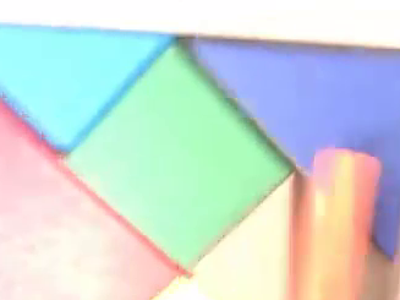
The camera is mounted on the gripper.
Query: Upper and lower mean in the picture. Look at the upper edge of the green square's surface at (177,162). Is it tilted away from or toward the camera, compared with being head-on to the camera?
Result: toward
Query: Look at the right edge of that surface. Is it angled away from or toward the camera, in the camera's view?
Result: toward
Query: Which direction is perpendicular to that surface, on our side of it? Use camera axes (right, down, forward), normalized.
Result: [-0.25, 0.16, -0.96]
